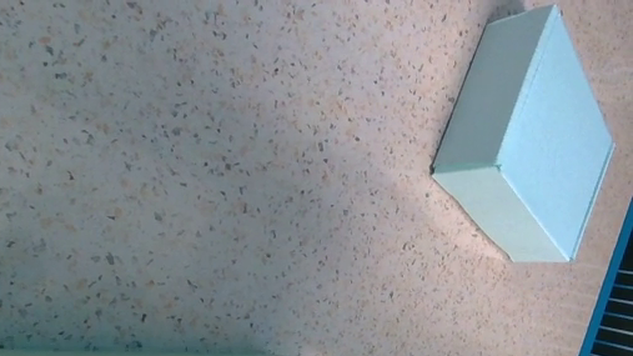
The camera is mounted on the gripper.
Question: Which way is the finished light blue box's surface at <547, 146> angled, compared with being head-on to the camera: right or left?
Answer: right

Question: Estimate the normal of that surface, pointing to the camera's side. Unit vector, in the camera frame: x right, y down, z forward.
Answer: (0.71, 0.02, -0.71)

